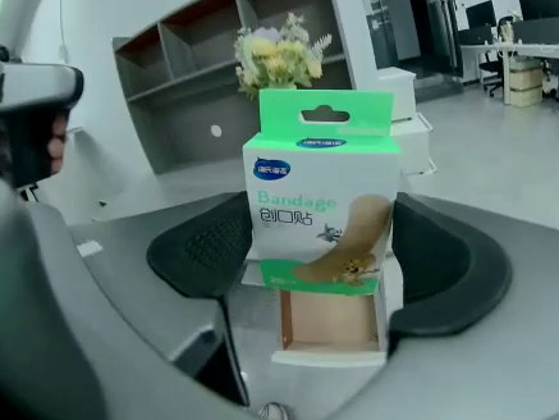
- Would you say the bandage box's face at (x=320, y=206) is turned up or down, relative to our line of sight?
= Down.
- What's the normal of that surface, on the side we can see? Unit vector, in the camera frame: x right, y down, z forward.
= x=-0.24, y=0.60, z=-0.76
